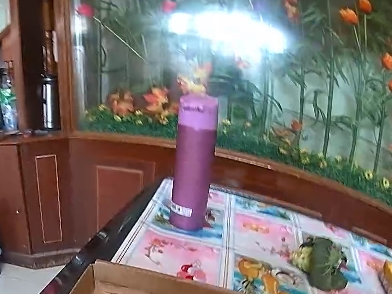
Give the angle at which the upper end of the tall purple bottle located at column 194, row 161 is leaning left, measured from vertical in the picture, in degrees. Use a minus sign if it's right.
-6
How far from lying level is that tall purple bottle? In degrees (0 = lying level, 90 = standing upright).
89°
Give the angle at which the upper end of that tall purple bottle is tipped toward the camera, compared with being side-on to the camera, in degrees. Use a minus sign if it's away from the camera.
13
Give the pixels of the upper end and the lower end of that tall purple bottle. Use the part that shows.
column 199, row 94 and column 184, row 229
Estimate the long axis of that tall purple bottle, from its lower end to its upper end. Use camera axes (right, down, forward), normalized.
(0.13, -0.98, -0.16)
